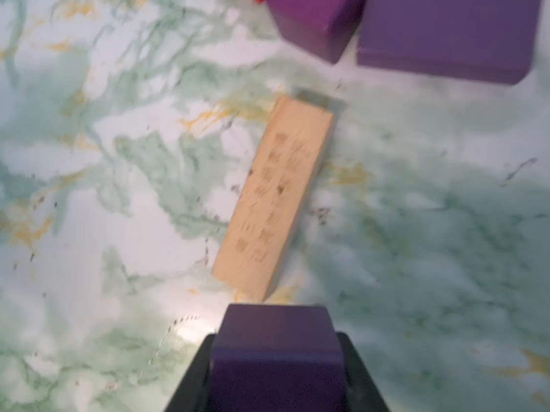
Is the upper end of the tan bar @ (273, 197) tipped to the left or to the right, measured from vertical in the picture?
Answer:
right
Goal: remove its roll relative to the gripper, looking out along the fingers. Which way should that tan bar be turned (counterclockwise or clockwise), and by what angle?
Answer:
turn it CCW by 25 degrees
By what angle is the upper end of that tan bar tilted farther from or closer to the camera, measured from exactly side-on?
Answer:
closer by 2 degrees
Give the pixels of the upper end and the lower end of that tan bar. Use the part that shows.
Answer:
(312, 99) and (233, 300)
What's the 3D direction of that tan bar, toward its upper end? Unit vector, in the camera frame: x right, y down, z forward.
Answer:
[0.39, -0.92, -0.06]
